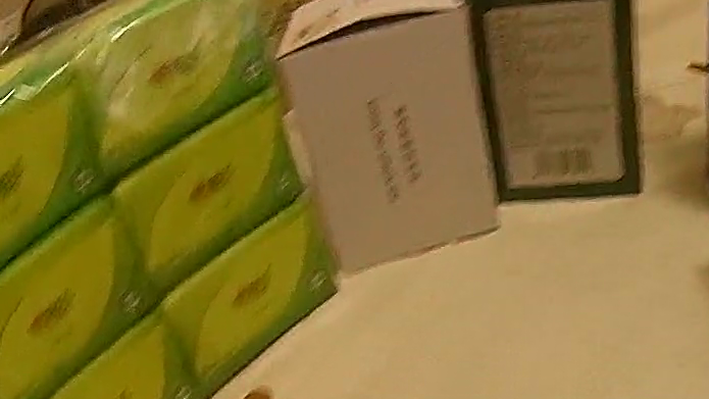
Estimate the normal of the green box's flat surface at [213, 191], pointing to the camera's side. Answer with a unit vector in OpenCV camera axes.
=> (0.57, 0.20, -0.80)
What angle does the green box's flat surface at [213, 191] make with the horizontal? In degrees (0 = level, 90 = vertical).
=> 88 deg
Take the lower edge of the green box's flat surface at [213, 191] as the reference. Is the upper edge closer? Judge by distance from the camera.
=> yes
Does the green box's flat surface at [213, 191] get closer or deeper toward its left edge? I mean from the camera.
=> closer
